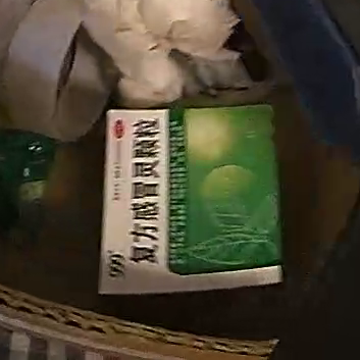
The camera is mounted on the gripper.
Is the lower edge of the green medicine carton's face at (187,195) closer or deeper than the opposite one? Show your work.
Normal (right, down, forward): [0.18, -0.21, -0.96]
Result: closer
